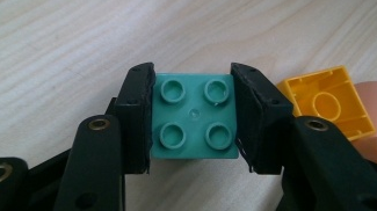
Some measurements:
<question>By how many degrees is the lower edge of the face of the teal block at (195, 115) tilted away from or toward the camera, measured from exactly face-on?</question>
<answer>toward by 8°</answer>
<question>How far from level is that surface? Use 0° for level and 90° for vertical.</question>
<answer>2°</answer>
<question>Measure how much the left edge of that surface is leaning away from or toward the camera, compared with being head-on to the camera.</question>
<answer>toward by 10°</answer>
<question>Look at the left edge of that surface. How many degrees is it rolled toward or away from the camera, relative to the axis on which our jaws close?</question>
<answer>toward by 4°</answer>
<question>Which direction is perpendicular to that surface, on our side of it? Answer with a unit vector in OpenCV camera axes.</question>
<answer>(0.14, -0.18, -0.97)</answer>
